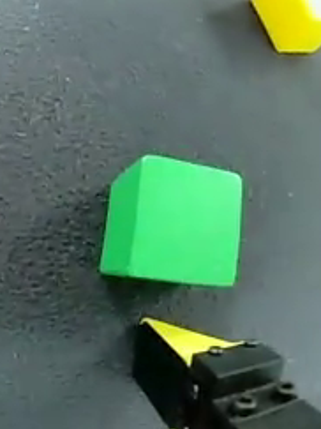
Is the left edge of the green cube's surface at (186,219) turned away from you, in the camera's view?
Nope.
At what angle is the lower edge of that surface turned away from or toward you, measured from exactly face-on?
Toward by 8 degrees.
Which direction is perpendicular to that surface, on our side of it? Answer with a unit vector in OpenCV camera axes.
x=0.37, y=-0.14, z=-0.92
